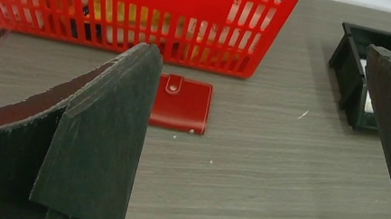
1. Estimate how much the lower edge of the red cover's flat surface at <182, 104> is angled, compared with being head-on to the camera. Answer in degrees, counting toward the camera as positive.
33
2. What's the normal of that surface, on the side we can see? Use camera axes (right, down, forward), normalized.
x=0.17, y=-0.53, z=-0.83
